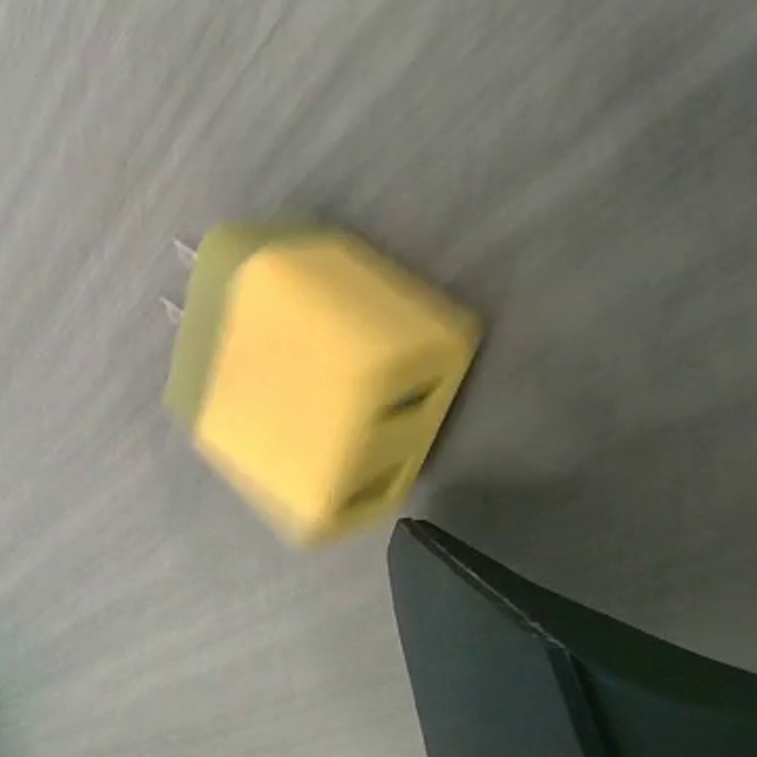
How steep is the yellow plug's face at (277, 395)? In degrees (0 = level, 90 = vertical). 1 degree
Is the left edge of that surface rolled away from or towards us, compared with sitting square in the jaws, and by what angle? 47 degrees away
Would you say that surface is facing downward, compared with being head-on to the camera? yep
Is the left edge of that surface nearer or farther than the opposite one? farther
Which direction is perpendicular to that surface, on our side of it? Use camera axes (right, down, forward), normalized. (-0.56, 0.21, -0.80)
